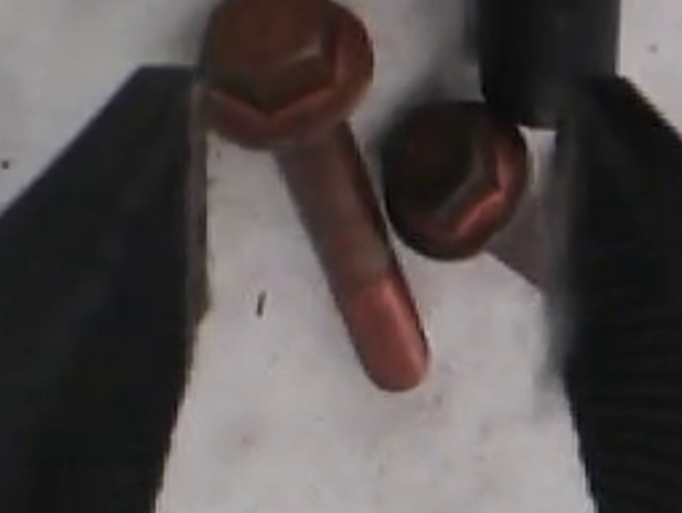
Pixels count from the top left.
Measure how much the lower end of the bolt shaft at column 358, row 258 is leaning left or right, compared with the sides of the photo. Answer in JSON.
{"direction": "right", "degrees": 19}
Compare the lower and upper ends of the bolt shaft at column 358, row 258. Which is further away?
Lower.
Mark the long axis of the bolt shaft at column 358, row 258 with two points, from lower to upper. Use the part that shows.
column 405, row 391 and column 314, row 133
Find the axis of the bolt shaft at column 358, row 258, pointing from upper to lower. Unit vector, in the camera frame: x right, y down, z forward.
[0.22, 0.56, 0.80]
